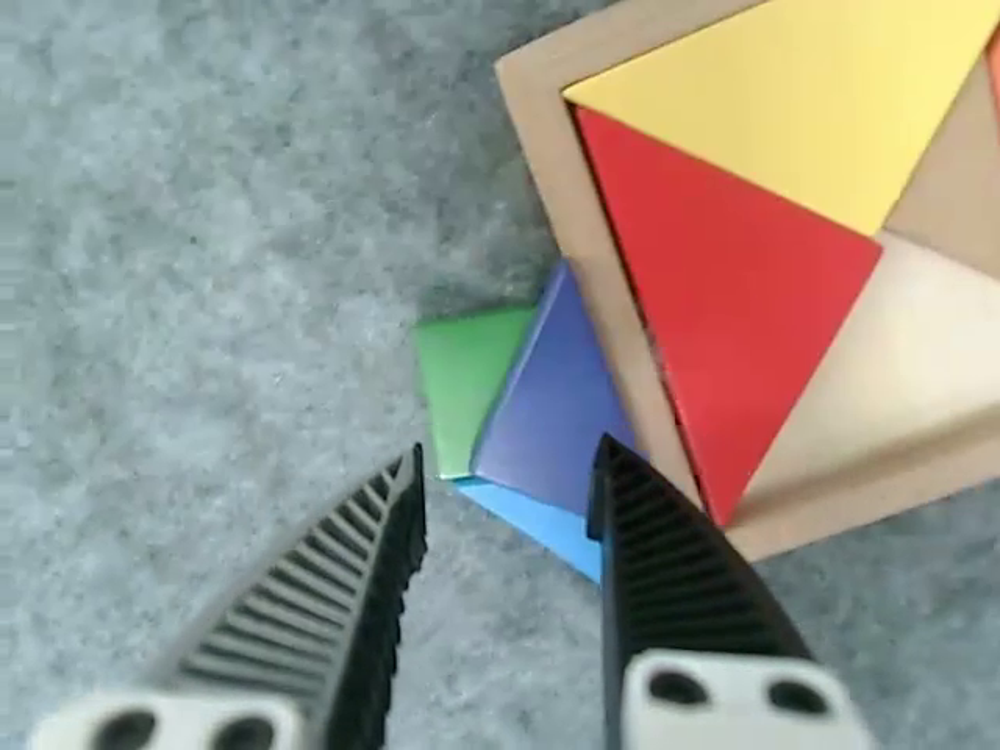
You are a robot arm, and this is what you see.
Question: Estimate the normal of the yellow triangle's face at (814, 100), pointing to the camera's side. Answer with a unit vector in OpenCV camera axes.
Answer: x=-0.08, y=0.34, z=-0.94

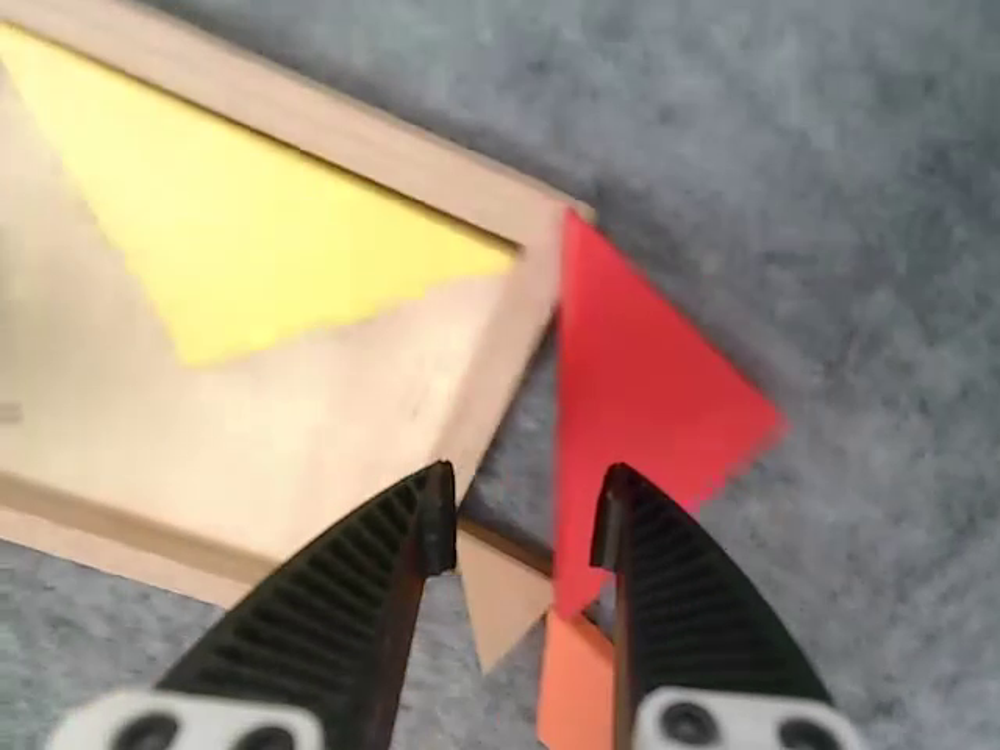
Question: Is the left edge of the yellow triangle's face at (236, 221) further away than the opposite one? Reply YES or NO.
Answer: YES

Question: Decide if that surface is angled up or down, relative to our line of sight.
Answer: Down.

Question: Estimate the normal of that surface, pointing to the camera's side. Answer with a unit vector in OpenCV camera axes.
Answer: x=-0.07, y=0.47, z=-0.88

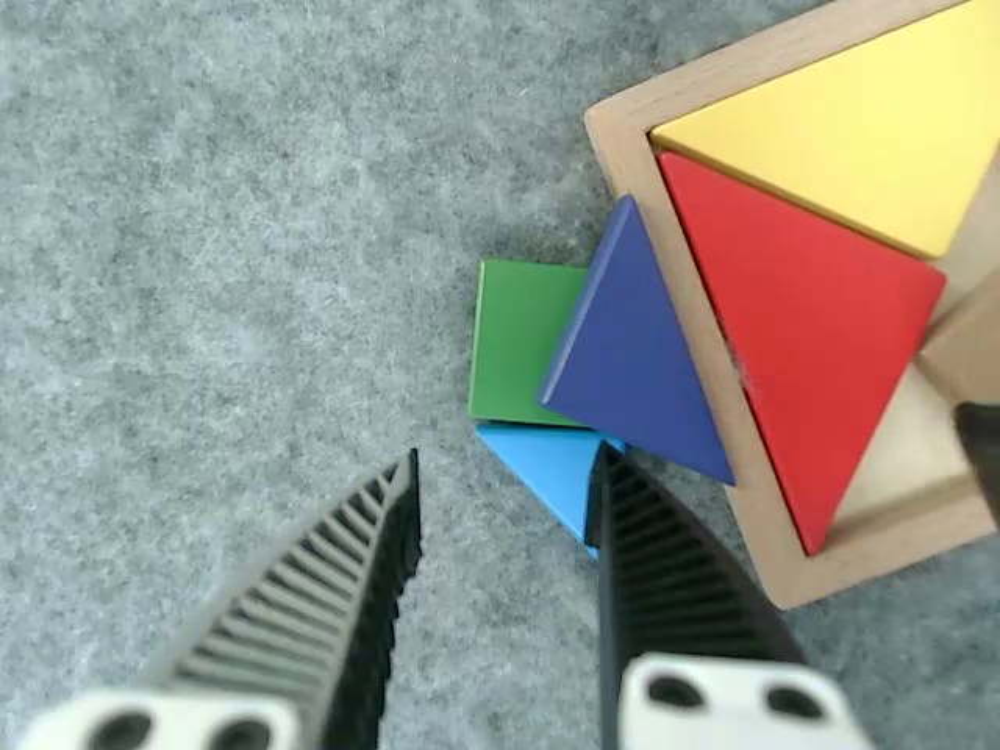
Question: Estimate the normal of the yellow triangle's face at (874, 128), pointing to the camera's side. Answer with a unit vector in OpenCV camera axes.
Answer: x=-0.08, y=0.15, z=-0.98

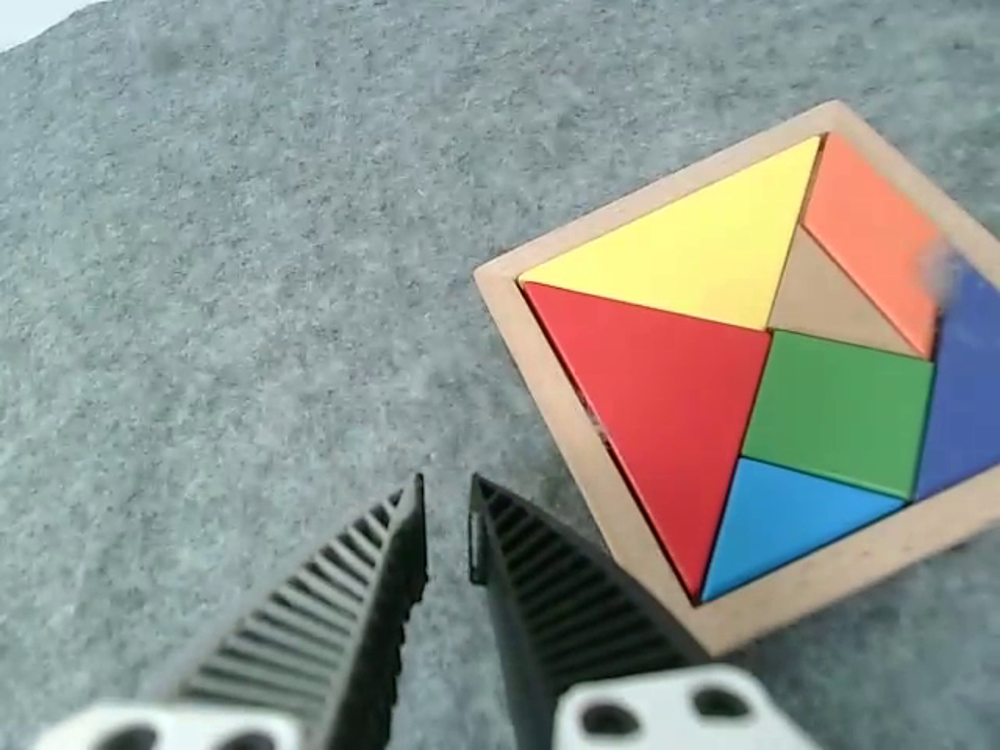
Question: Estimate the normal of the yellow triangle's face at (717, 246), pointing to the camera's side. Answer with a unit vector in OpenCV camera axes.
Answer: x=-0.19, y=-0.43, z=-0.88

